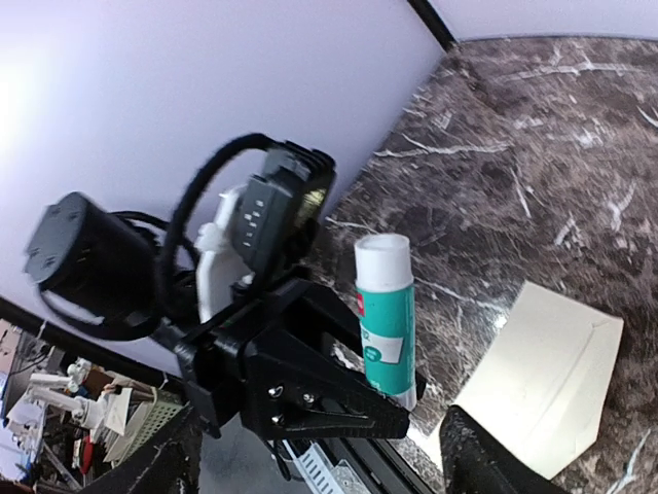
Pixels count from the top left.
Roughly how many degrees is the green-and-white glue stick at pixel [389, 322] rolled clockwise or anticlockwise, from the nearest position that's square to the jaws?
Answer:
9° anticlockwise
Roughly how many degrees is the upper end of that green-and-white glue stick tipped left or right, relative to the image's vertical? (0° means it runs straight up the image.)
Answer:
6° left
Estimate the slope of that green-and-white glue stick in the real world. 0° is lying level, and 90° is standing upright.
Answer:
45°
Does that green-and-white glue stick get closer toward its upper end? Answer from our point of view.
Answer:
yes
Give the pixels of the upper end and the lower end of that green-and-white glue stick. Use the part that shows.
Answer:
[379, 234] and [397, 410]
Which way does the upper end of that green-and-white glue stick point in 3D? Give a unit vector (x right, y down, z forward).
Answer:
x=-0.16, y=-0.95, z=-0.26
